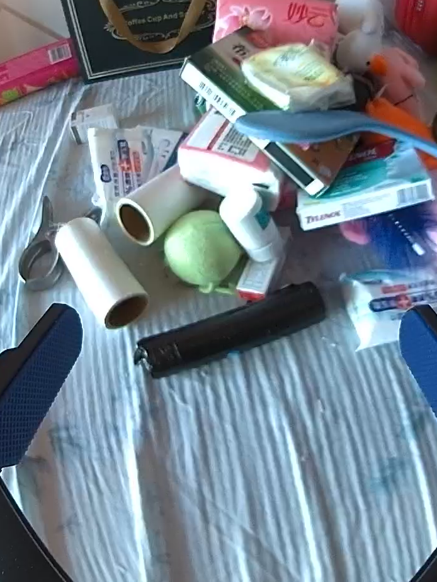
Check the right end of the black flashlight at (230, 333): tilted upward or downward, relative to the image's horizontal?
Upward
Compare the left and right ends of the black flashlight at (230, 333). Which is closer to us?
The left end
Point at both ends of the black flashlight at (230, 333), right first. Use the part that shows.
(323, 297) and (135, 365)
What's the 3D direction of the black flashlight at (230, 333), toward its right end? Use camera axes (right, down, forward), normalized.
(0.93, -0.32, 0.15)
